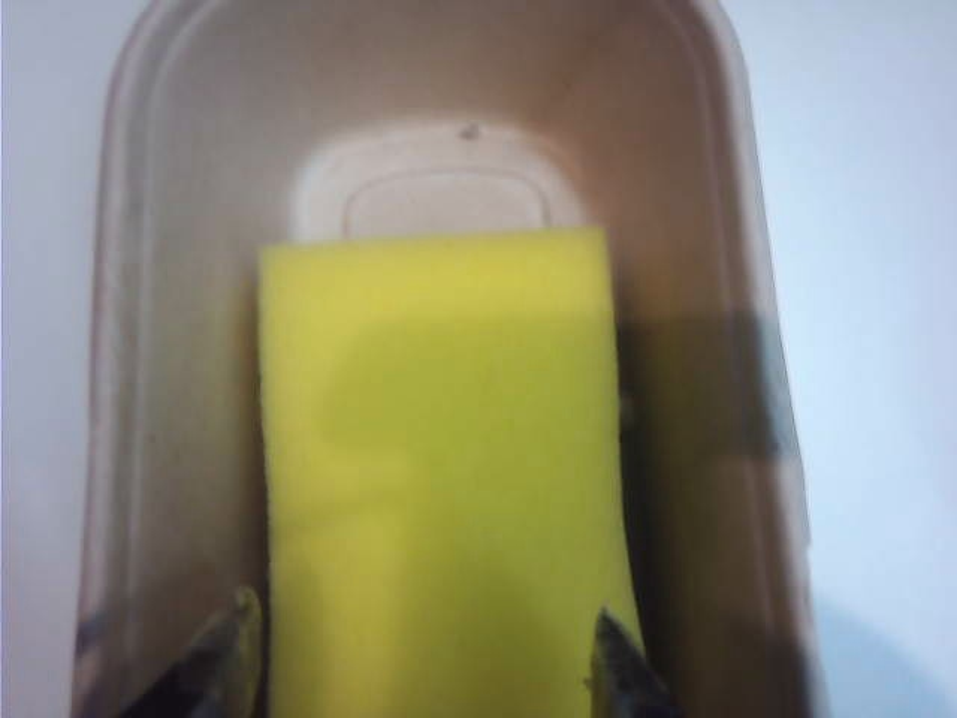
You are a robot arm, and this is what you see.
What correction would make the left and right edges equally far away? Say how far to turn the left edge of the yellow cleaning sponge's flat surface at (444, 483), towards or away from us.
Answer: turn it towards us by 5°
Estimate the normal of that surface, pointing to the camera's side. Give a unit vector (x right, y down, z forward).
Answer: x=-0.03, y=-0.21, z=-0.98
